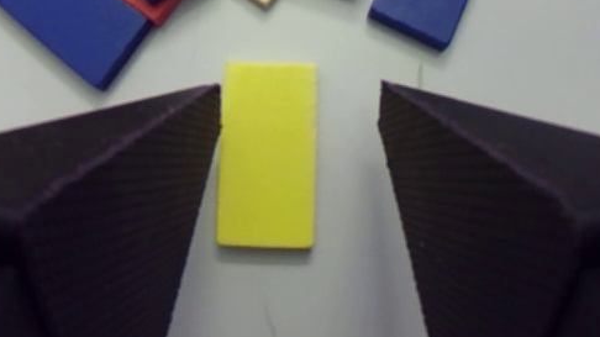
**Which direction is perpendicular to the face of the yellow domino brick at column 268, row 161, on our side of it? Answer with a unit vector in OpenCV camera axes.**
x=0.02, y=-0.03, z=-1.00

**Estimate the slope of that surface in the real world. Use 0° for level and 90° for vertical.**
1 degree

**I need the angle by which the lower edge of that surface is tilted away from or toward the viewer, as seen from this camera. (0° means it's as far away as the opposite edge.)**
3 degrees toward

